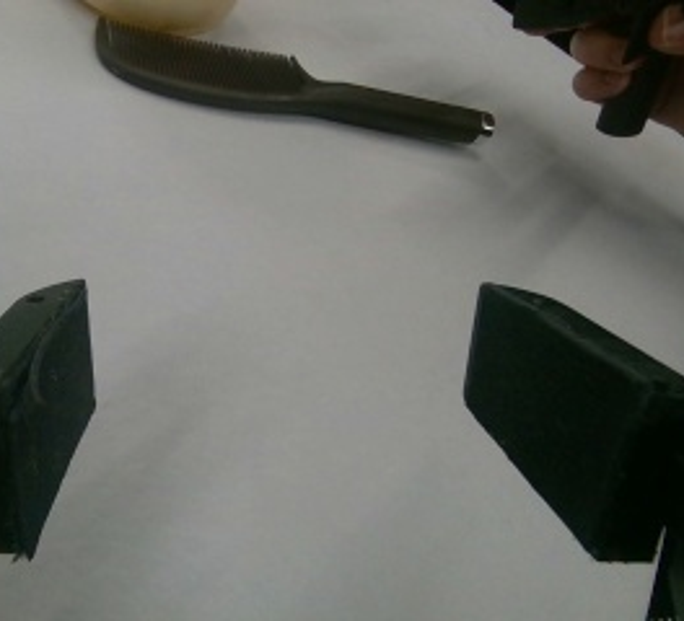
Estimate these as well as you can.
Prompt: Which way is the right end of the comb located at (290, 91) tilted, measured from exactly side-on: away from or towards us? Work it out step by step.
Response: Ends: right (490, 135); left (94, 50)
Axis, left to right (right, down, forward): [0.87, 0.08, 0.49]
Result: Away.

